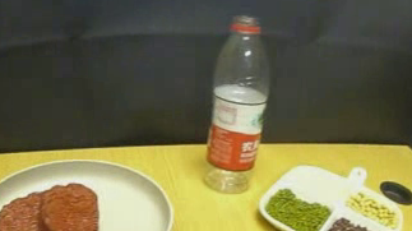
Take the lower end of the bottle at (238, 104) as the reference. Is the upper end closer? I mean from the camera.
Yes
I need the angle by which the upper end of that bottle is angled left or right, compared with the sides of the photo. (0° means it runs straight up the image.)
Right by 8 degrees
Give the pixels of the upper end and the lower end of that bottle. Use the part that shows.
(246, 16) and (223, 192)
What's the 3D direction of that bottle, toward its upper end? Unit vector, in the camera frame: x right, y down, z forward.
(0.12, -0.97, -0.21)
